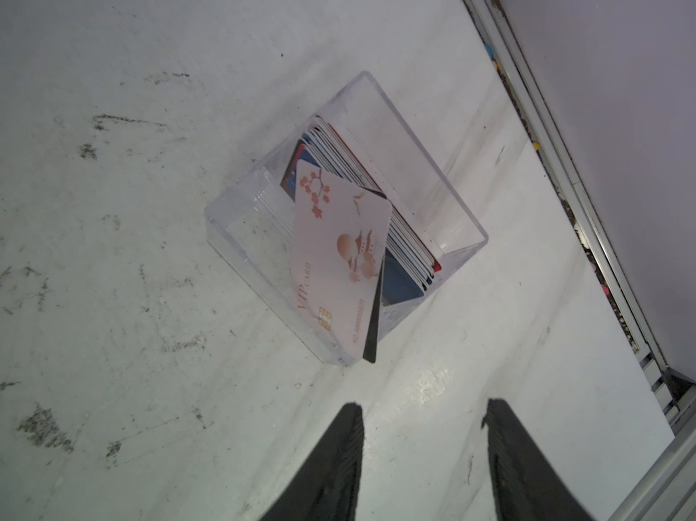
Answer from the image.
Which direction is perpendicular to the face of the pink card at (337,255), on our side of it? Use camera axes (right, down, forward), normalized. [-0.65, 0.34, -0.68]
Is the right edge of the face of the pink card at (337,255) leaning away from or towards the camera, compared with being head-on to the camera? Towards.
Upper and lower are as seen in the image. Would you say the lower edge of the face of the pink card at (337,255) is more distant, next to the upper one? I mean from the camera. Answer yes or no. Yes.
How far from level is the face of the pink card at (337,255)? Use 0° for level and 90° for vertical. 49 degrees.
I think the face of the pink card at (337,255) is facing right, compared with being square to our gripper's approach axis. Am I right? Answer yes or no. No.
